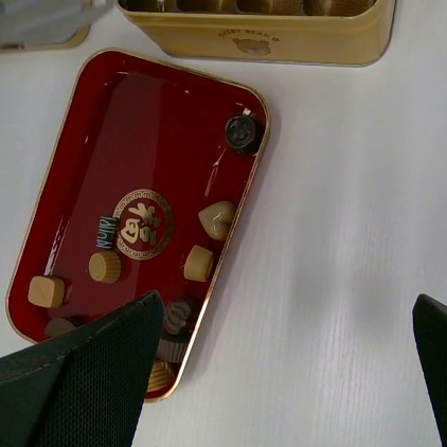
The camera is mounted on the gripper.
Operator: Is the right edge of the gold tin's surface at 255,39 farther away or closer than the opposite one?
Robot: Closer.
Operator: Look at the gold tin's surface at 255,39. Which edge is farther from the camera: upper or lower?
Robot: Lower.
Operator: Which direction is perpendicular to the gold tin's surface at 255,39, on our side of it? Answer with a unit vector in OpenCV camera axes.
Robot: (-0.17, 0.98, -0.04)
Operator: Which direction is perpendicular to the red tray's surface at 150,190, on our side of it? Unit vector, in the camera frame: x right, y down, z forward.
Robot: (-0.41, -0.08, -0.91)
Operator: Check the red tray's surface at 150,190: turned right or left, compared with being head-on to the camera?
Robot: Left.
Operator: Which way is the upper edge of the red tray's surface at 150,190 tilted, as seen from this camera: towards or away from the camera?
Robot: Away.
